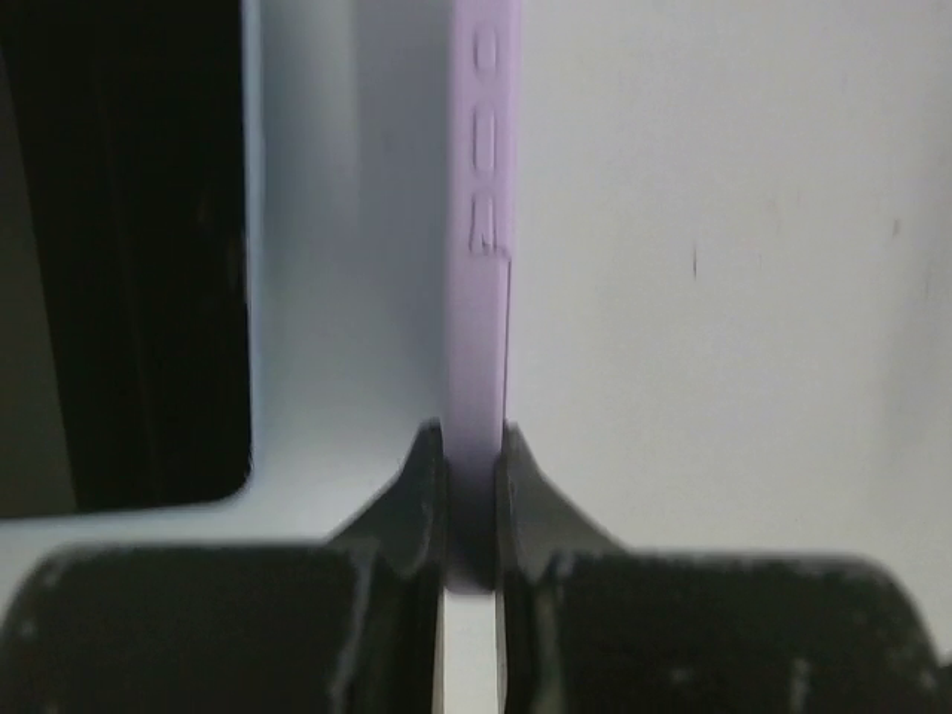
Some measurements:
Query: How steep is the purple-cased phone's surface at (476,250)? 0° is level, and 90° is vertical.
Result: 20°
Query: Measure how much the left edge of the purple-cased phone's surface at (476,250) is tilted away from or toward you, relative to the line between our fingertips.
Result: 0°
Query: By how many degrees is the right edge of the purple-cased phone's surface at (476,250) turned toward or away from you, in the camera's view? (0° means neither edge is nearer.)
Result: 0°
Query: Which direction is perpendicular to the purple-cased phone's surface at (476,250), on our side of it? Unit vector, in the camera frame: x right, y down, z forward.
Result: x=-0.01, y=0.25, z=-0.97
